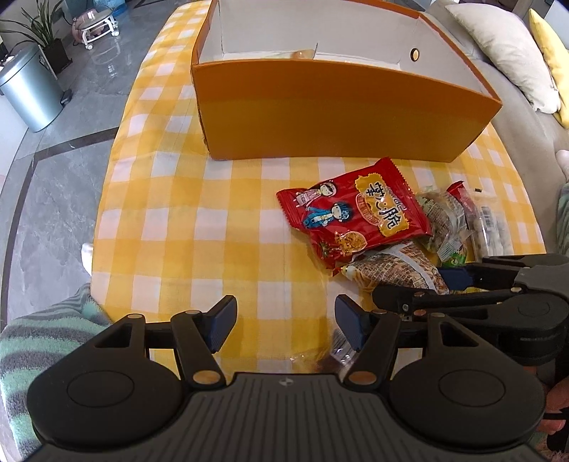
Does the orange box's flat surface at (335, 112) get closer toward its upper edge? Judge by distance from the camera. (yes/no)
yes
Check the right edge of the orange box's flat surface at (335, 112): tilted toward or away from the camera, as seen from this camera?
away from the camera
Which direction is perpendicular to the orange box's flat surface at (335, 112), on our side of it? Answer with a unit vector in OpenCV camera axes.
(0.10, 0.93, -0.36)
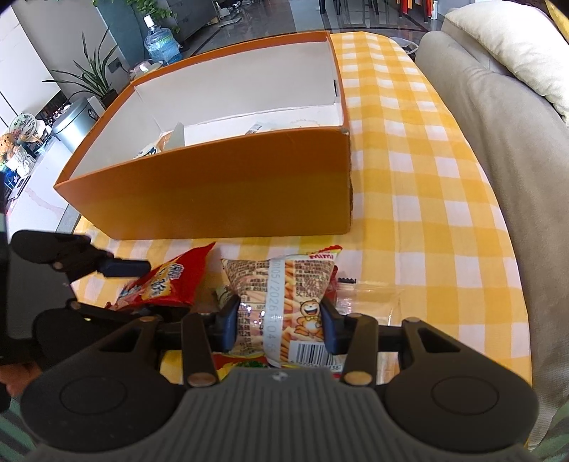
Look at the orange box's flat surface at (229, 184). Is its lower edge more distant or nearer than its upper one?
more distant
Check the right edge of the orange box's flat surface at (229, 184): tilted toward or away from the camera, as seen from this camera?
toward the camera
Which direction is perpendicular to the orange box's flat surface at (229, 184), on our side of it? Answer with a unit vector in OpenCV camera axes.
(-0.08, 0.85, -0.53)
